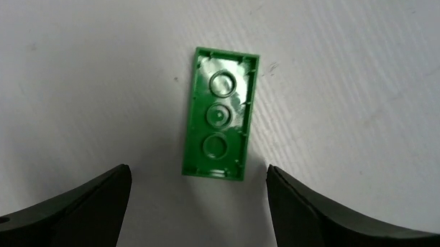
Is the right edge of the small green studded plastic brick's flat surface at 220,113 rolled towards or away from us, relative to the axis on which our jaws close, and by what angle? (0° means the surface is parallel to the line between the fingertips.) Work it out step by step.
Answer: Normal (right, down, forward): (0.06, 0.06, -1.00)
Line between the fingertips: (1.00, 0.01, 0.03)
Result: 1° away.
